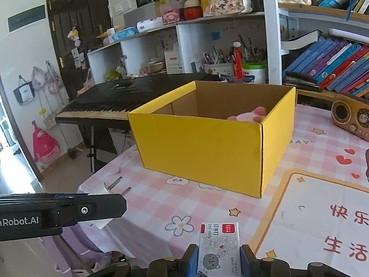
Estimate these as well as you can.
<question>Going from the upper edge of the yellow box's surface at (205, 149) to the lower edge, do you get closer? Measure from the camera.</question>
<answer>No</answer>
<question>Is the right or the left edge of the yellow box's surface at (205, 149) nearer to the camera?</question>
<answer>The right edge</answer>
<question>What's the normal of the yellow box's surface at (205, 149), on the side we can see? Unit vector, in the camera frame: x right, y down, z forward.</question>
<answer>[-0.56, 0.46, -0.68]</answer>
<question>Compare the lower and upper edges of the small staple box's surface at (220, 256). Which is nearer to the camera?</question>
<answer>The lower edge</answer>
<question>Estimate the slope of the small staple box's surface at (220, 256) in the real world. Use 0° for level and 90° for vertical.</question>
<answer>3°</answer>
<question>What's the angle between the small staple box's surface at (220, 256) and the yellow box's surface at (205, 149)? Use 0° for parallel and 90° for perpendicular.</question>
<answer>89°</answer>
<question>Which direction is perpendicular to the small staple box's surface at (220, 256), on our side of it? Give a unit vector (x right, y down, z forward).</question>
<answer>[-0.12, -0.88, -0.46]</answer>
